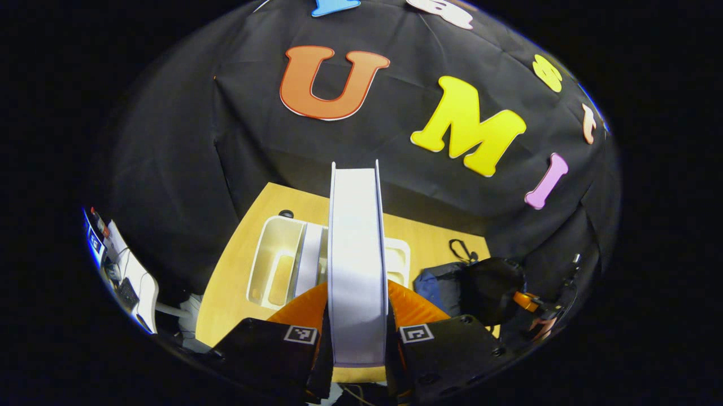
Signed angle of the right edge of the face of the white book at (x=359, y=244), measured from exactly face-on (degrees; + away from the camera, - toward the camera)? 1
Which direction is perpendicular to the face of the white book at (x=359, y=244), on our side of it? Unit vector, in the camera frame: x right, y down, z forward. x=0.03, y=-0.41, z=-0.91
